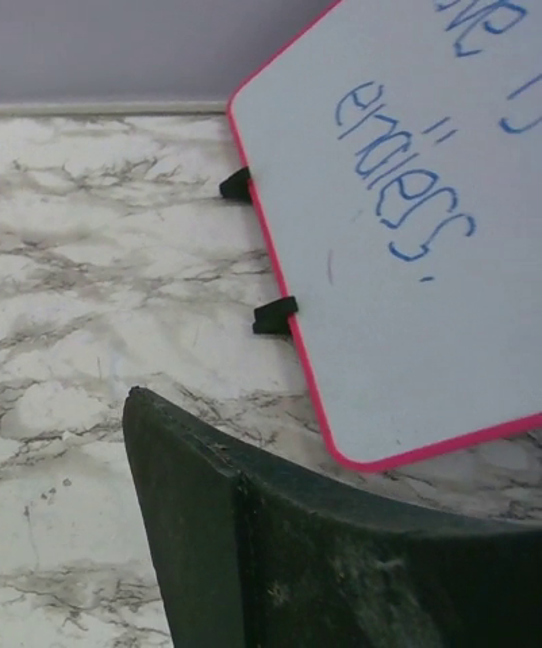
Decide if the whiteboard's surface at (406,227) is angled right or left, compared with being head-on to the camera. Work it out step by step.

Normal (right, down, forward): (-0.58, -0.37, -0.73)
Result: Left.

